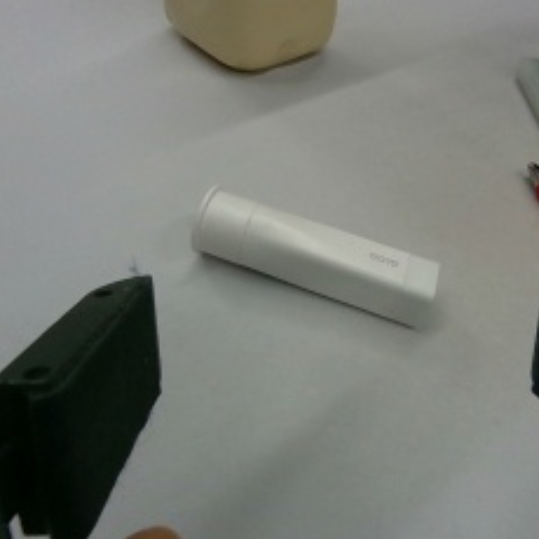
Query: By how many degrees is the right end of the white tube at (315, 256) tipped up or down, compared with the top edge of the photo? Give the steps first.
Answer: Ends: right (433, 297); left (198, 215)
Result: Down by 19 degrees
